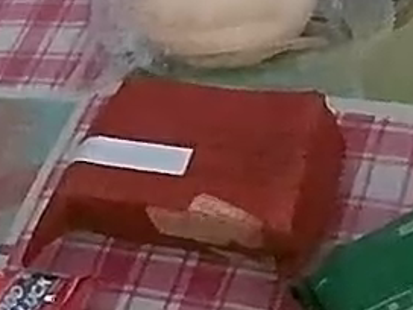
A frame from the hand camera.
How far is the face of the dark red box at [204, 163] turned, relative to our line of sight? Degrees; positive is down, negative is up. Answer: -37
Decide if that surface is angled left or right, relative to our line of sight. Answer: left
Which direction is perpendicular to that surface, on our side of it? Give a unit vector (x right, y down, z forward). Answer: [-0.23, -0.59, -0.77]
